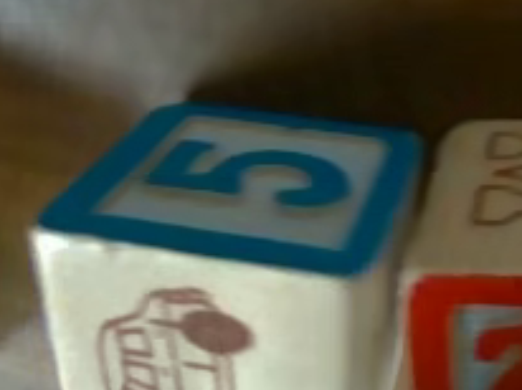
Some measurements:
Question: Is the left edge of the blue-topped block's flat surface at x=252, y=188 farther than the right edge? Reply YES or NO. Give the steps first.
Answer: Normal (right, down, forward): [-0.07, -0.83, -0.55]
Result: YES

